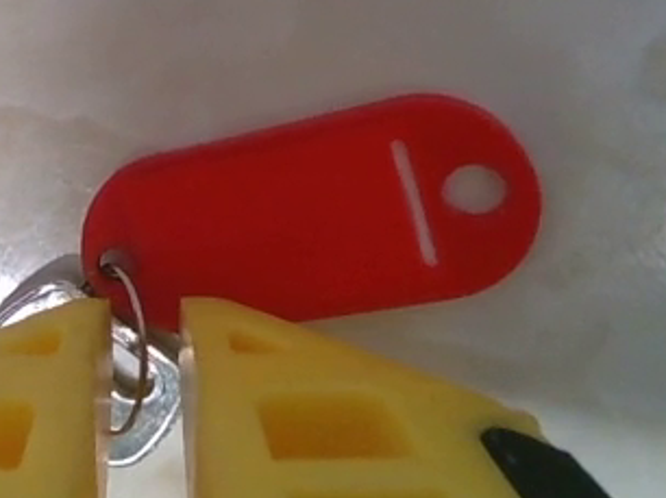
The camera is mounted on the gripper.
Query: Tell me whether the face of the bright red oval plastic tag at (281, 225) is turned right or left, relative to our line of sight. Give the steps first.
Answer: Normal (right, down, forward): (-0.08, 0.42, -0.90)
Result: Left
